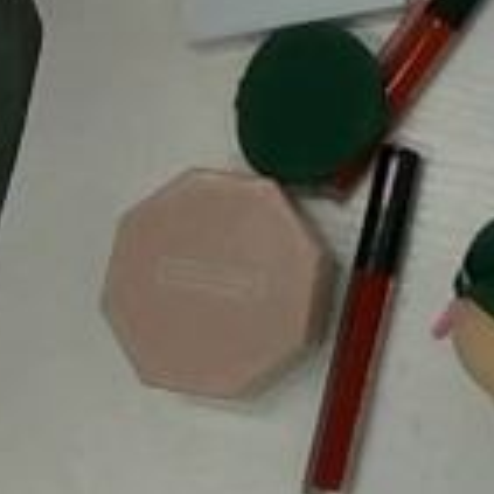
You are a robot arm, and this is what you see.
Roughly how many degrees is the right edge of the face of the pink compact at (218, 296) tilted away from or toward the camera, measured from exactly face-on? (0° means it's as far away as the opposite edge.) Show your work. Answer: Normal (right, down, forward): [-0.24, -0.08, -0.97]
Result: 15° toward the camera
